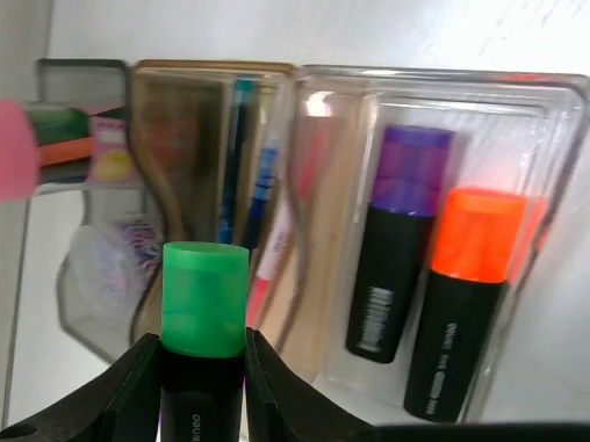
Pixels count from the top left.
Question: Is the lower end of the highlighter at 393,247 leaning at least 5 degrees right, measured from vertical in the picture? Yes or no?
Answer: No.

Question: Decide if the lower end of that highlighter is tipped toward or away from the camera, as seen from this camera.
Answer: Away.

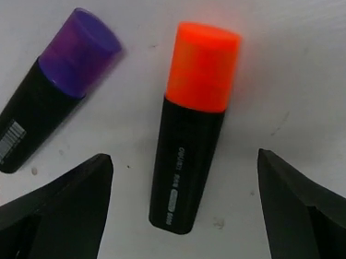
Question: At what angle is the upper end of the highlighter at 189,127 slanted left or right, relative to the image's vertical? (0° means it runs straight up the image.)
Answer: 11 degrees right.

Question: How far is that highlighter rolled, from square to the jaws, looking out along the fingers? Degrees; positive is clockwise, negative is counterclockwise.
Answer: 12

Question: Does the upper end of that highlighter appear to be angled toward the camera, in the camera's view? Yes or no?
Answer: Yes.

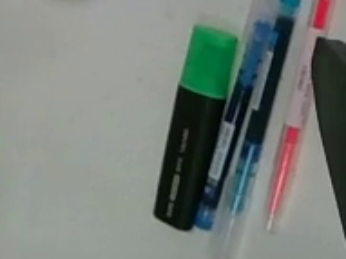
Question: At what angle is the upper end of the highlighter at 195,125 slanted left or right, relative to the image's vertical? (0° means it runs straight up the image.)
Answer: 14 degrees right.

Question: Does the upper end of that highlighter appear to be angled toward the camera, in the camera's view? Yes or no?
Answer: Yes.

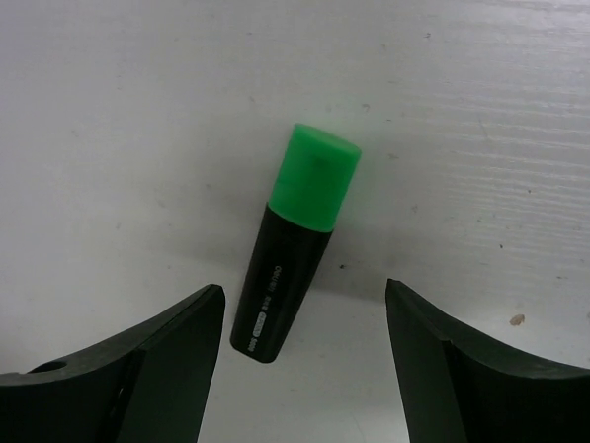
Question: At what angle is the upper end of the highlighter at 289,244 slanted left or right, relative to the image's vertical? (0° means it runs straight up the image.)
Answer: 19 degrees right.

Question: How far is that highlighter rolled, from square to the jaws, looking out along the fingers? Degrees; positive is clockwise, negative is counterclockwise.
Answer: 21

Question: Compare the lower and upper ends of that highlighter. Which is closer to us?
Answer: Upper.

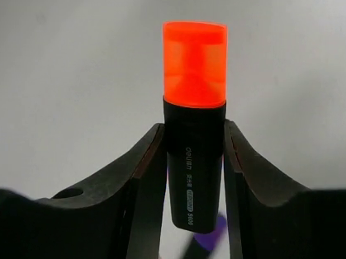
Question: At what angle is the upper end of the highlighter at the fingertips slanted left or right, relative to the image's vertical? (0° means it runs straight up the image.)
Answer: 1 degree left.

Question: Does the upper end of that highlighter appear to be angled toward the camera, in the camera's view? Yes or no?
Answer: Yes.

